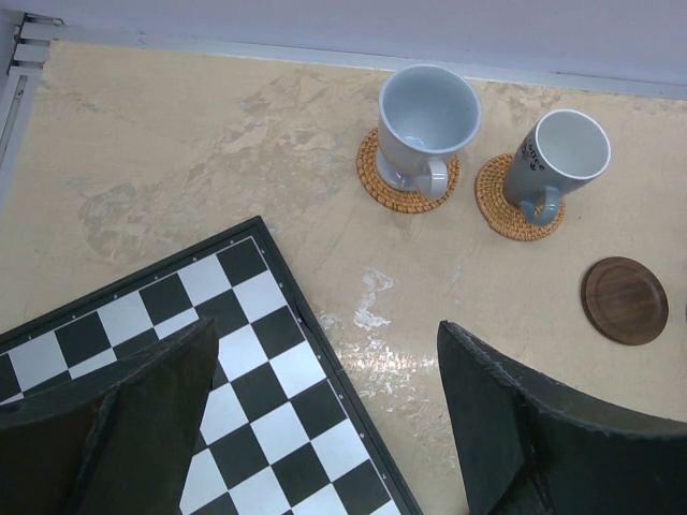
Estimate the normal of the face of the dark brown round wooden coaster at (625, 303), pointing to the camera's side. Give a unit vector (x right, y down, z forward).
(0.08, -0.29, -0.95)
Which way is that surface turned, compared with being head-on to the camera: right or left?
right
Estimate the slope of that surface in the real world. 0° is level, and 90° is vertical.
1 deg
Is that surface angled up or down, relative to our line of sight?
up
